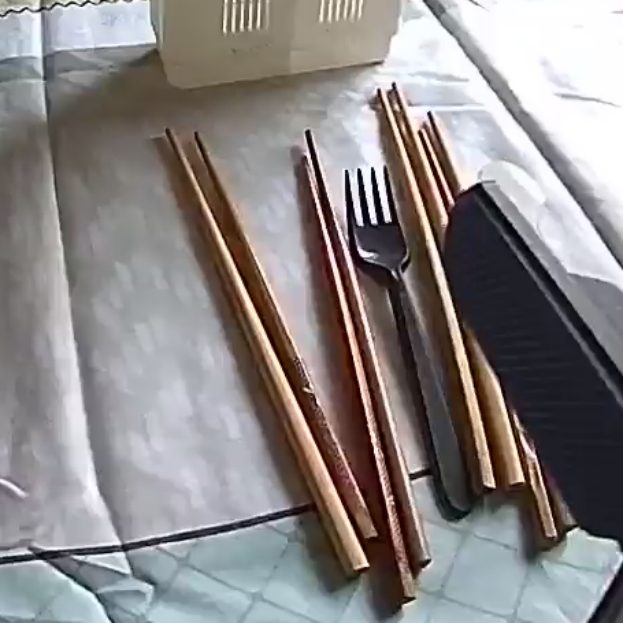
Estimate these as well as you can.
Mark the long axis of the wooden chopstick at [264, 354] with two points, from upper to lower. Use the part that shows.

[167, 131] and [358, 574]

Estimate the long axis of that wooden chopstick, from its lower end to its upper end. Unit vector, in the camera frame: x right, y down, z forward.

(-0.38, -0.75, 0.54)

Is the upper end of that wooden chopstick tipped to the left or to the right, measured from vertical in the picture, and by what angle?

23° to the left

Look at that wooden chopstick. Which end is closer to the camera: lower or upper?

The lower end

